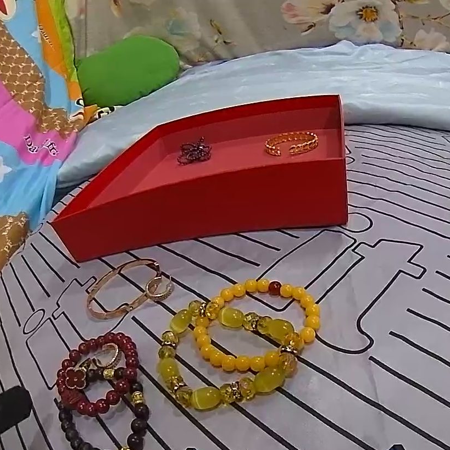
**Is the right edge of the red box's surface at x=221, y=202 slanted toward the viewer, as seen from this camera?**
Yes.

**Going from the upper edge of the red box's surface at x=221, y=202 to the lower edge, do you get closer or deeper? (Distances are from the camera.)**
Deeper.

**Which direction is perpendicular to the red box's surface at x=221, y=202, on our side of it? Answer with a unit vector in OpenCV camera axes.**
x=-0.22, y=0.58, z=-0.78

